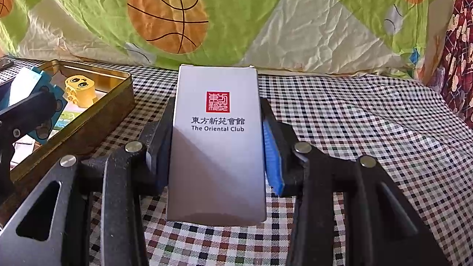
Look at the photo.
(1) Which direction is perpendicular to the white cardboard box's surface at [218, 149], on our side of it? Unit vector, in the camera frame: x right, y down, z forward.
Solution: [0.10, -0.26, -0.96]
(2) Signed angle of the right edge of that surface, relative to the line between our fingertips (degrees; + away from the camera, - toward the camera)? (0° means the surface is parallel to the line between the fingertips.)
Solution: 1
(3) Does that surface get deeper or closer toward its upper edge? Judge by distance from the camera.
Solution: Deeper.
